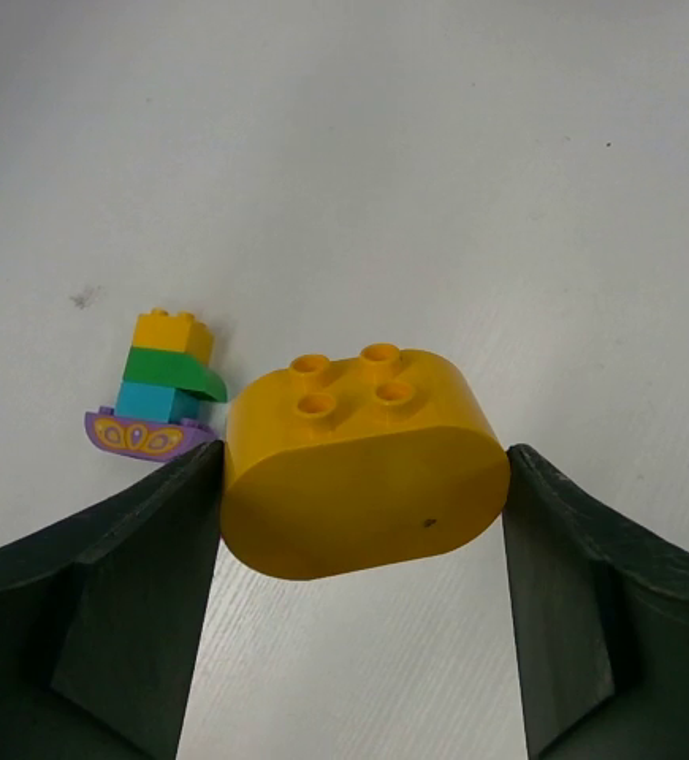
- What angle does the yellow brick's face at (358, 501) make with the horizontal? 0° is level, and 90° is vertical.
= 52 degrees
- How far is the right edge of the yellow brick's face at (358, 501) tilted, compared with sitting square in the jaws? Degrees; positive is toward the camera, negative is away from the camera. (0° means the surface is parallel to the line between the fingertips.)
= -10
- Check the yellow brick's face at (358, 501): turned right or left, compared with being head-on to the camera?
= right
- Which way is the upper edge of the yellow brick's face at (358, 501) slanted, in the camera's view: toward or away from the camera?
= toward
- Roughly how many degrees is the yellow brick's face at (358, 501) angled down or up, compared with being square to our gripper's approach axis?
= up by 15 degrees
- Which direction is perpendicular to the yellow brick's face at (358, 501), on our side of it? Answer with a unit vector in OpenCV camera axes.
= (0.13, 0.56, -0.82)
